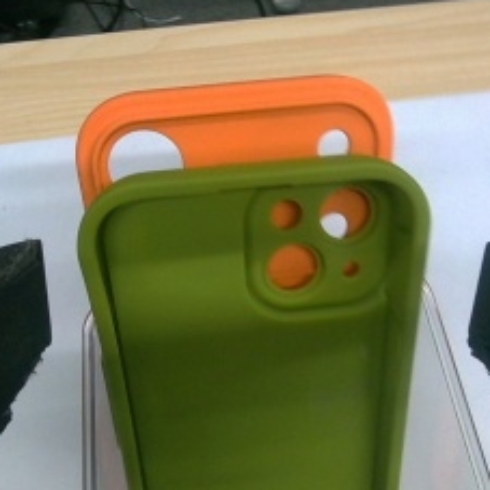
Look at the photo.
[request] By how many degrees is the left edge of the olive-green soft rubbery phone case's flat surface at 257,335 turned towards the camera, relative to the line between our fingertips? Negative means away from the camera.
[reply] 4
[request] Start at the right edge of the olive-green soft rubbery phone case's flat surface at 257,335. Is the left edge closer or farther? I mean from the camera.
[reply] closer
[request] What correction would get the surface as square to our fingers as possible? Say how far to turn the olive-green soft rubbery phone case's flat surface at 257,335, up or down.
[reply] turn it 1° up
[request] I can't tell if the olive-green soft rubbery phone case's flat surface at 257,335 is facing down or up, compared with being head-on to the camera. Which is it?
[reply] down
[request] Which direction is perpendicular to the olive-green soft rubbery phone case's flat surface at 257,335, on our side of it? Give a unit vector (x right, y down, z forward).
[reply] [0.11, 0.36, -0.93]
